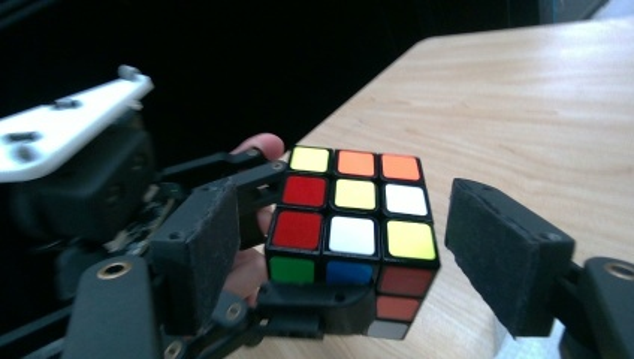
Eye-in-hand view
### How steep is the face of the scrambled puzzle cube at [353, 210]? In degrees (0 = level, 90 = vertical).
28 degrees

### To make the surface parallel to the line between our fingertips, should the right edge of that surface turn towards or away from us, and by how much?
turn it away from us by 1 degree

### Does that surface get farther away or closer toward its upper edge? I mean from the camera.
farther away

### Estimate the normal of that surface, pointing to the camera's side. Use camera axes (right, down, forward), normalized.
(-0.01, -0.67, -0.74)

